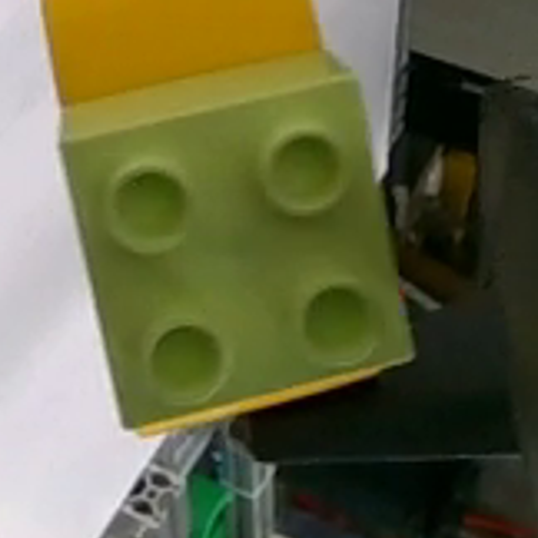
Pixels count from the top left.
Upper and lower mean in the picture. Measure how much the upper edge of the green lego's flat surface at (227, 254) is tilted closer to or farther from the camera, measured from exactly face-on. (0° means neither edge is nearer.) 17° closer
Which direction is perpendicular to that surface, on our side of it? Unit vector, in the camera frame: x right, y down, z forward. [0.07, 0.31, -0.95]
